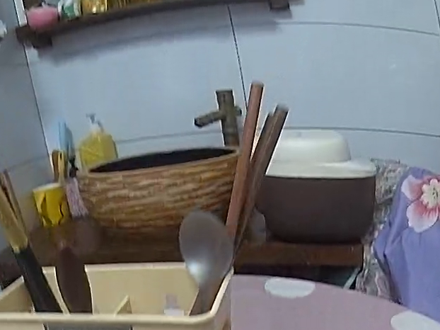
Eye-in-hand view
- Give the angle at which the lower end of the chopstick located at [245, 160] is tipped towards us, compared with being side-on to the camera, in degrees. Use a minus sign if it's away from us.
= 11
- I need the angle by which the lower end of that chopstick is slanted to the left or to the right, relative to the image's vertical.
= 10° to the left
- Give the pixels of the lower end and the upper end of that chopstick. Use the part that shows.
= [230, 238] and [257, 81]
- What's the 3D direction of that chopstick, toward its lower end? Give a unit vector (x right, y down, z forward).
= [-0.19, 0.97, -0.16]
